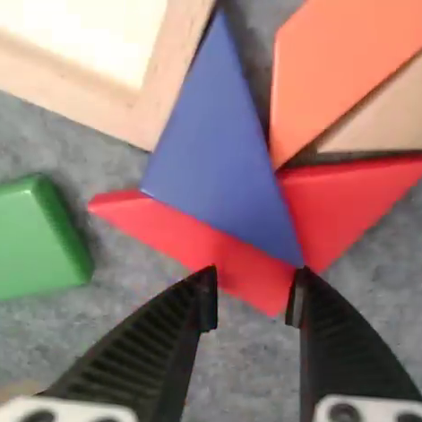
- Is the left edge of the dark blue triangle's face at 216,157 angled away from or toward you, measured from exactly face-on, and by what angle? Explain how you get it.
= Normal (right, down, forward): x=-0.10, y=0.46, z=-0.88
Result: 5 degrees away.
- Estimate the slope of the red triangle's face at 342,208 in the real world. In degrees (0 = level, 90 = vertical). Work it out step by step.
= Normal (right, down, forward): x=-0.10, y=0.54, z=-0.84
Up: x=-0.10, y=0.47, z=-0.88
Result: 4 degrees.
